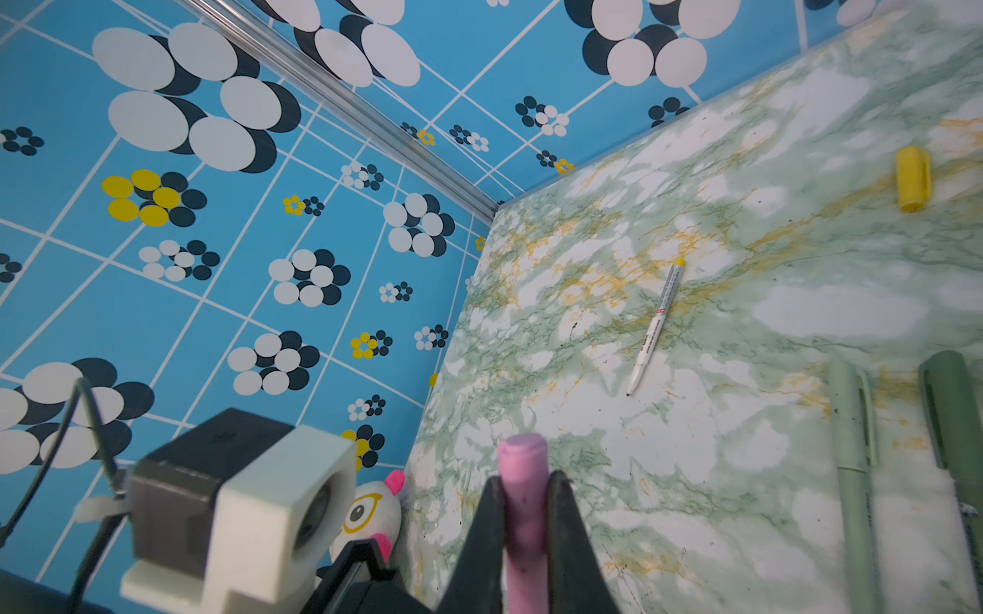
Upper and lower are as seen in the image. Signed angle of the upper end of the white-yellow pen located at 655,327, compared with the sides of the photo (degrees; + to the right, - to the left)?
21

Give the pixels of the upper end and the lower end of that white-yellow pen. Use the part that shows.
682,257 and 628,396

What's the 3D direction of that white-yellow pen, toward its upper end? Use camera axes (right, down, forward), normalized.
x=0.42, y=-0.91, z=0.05

